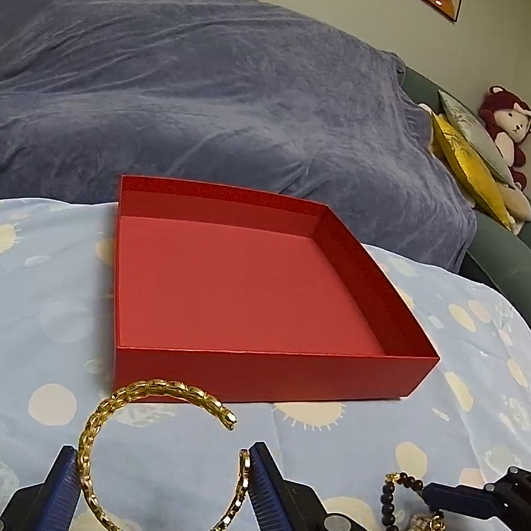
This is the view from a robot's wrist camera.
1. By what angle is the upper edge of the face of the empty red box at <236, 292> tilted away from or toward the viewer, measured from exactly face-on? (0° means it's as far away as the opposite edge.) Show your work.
Normal (right, down, forward): (0.31, -0.80, -0.52)
Result: 52° away from the viewer.
